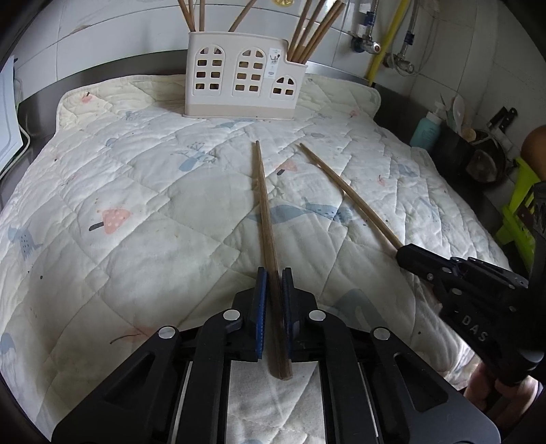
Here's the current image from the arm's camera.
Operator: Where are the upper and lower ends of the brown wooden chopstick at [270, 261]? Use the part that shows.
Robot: [257, 140] and [285, 379]
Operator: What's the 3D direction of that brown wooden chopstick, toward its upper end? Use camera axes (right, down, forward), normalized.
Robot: [-0.10, -0.74, 0.66]
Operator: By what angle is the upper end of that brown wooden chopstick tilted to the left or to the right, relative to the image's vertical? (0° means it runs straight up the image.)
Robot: left by 7 degrees
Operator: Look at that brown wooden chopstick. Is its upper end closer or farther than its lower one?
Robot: farther
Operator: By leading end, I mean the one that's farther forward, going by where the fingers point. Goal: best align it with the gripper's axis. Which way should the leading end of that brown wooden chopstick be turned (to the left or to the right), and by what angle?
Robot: turn it right by 7 degrees
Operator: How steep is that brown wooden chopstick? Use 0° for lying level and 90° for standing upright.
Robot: 1 degree
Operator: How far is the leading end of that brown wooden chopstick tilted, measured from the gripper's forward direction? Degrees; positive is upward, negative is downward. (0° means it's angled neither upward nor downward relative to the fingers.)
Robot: 33
